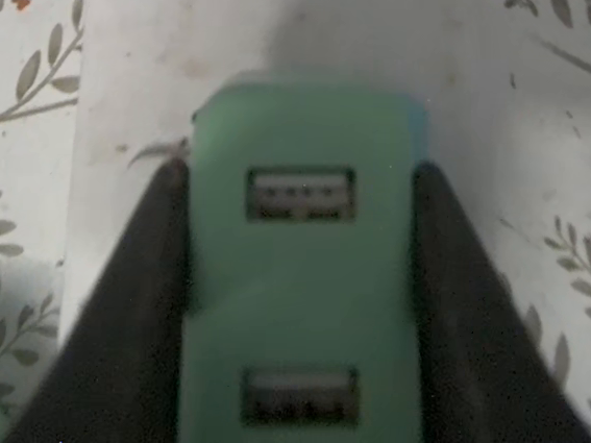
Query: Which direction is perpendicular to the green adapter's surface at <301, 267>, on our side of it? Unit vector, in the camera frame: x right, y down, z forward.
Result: [-0.06, 0.23, -0.97]
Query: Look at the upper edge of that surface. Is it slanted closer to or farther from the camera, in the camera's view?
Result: closer to the camera
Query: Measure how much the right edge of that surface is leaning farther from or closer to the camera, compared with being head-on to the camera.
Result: closer to the camera by 3 degrees
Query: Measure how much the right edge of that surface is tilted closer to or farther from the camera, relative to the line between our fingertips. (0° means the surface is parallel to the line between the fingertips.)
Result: closer to the camera by 3 degrees
